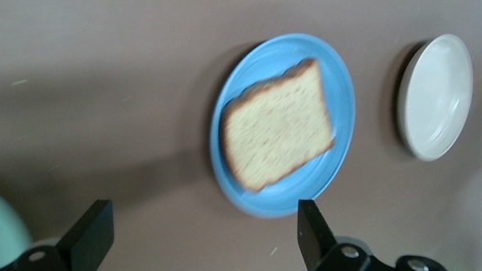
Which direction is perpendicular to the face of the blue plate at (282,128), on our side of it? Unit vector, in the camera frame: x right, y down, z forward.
[0.55, 0.21, -0.81]
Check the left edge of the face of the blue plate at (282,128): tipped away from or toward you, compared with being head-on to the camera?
Toward me.
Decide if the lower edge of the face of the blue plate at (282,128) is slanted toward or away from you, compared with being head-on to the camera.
Away from me.
